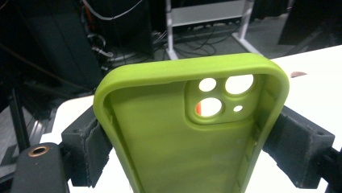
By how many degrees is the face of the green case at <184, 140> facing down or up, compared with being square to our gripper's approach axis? Down by 14 degrees
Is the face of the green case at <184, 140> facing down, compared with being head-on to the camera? Yep
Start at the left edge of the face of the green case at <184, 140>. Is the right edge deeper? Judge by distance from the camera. Yep
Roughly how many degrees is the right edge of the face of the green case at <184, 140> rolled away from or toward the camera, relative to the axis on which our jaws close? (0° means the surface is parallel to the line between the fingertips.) Away by 5 degrees
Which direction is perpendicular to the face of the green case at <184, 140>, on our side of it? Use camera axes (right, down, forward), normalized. (0.09, 0.52, -0.85)
